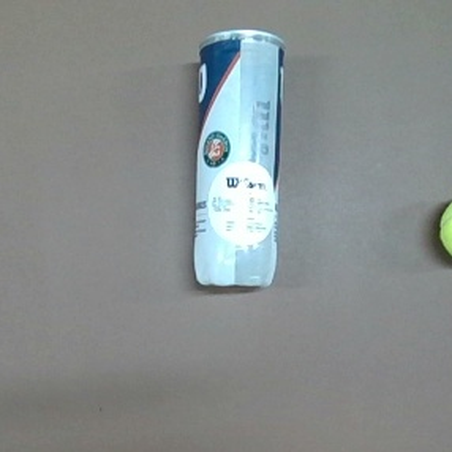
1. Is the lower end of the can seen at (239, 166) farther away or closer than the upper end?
Closer
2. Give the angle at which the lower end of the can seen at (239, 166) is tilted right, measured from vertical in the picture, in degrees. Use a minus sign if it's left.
-1
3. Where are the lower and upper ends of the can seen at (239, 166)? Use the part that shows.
(236, 286) and (242, 30)
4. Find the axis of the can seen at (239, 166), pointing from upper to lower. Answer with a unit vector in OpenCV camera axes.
(-0.02, 0.99, -0.16)
